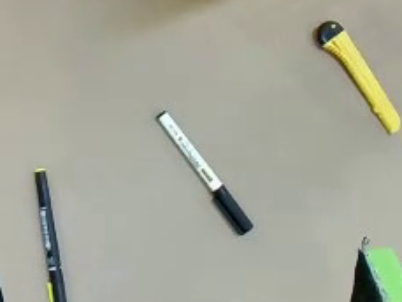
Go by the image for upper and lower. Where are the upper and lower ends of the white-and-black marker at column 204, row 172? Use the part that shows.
column 160, row 113 and column 247, row 231
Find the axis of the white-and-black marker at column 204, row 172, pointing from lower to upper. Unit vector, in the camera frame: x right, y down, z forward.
(-0.59, -0.81, -0.03)
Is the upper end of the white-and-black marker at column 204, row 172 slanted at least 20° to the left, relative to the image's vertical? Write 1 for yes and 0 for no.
1
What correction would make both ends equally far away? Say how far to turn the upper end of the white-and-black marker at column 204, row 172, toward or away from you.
turn it away from me by 4°
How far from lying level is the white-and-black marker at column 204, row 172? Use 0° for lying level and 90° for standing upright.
1°
